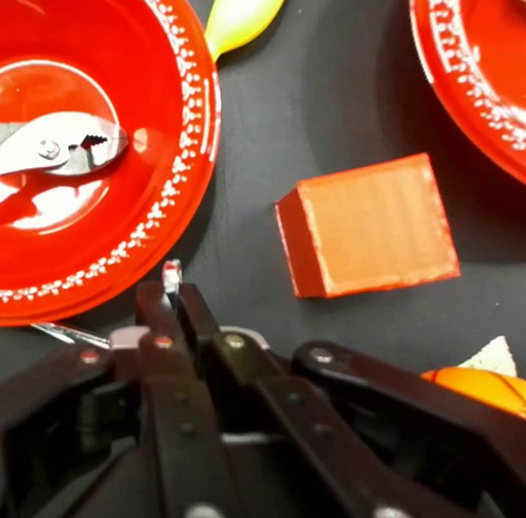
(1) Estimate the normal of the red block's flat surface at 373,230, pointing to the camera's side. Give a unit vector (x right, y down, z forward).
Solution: (0.17, -0.08, -0.98)
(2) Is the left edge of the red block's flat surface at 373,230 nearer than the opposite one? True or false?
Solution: True.
